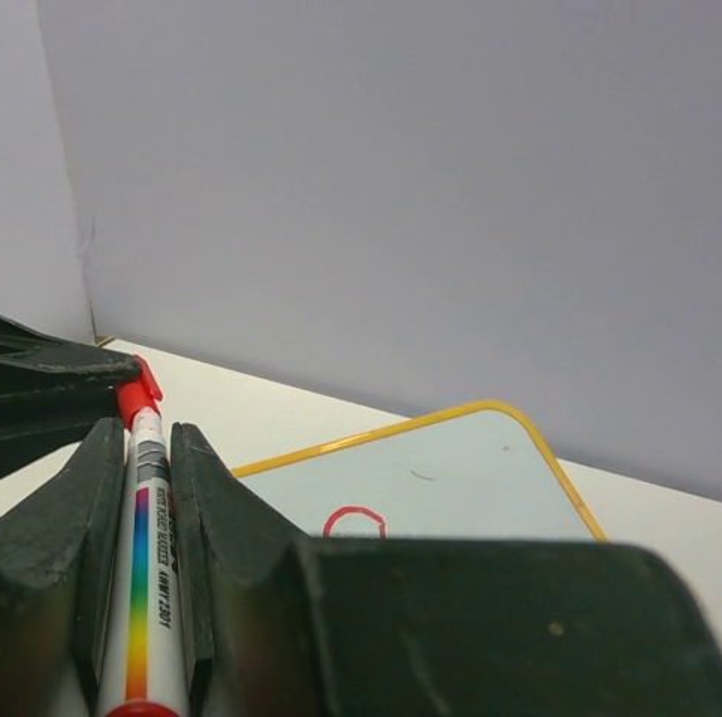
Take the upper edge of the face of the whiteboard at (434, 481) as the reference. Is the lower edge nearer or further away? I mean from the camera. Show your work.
Normal (right, down, forward): [0.28, -0.52, -0.81]
Result: Nearer
